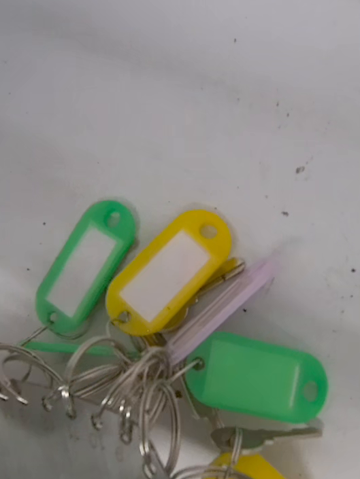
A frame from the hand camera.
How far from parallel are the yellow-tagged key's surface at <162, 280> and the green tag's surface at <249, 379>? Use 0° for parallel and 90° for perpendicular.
6°
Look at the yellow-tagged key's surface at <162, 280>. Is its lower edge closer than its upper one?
yes
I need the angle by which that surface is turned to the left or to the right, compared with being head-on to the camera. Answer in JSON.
{"direction": "left", "degrees": 11}
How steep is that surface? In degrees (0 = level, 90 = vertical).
15°
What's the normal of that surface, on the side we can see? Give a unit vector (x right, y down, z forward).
x=-0.15, y=-0.28, z=-0.95
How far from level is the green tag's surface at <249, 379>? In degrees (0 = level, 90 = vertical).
9°
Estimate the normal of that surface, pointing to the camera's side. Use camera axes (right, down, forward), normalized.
x=-0.24, y=-0.21, z=-0.95
